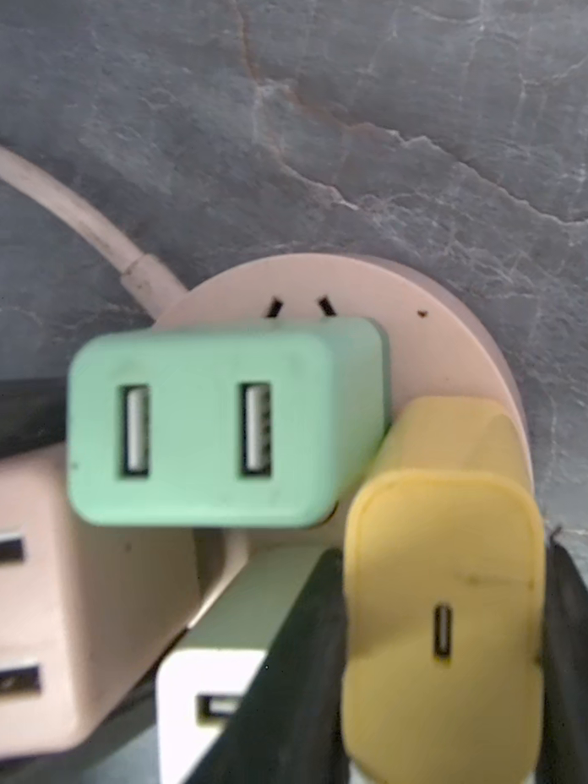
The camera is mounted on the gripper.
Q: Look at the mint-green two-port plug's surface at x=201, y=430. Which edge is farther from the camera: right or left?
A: left
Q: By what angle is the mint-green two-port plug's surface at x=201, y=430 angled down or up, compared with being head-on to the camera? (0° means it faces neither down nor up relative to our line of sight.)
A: 10° down
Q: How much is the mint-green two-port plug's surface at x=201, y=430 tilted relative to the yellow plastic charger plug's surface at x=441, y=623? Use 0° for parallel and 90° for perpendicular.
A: 1°
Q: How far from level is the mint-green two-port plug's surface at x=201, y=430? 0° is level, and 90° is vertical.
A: 5°
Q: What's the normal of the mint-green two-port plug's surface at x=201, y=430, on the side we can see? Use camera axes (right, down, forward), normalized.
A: x=-0.27, y=0.11, z=-0.96
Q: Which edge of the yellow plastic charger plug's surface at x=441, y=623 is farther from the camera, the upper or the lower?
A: lower
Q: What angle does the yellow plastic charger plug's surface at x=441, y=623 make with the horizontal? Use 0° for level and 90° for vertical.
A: 4°
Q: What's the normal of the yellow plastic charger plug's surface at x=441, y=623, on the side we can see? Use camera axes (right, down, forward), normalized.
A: x=-0.29, y=0.12, z=-0.95
